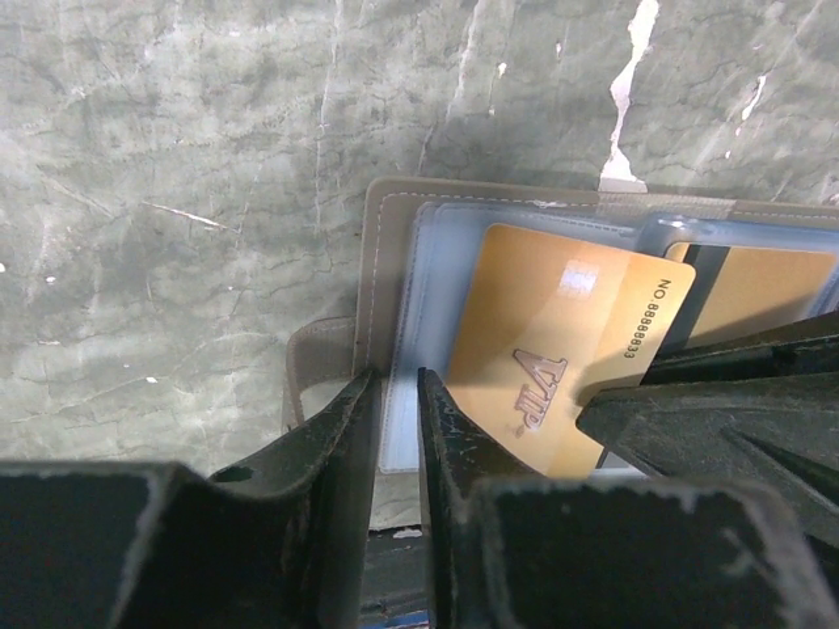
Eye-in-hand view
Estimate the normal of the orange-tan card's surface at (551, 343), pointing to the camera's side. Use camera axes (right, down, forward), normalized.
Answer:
x=-0.07, y=0.51, z=-0.86
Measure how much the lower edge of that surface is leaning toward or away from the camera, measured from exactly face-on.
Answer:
away from the camera by 34 deg
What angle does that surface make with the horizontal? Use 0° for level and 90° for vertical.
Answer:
15 deg
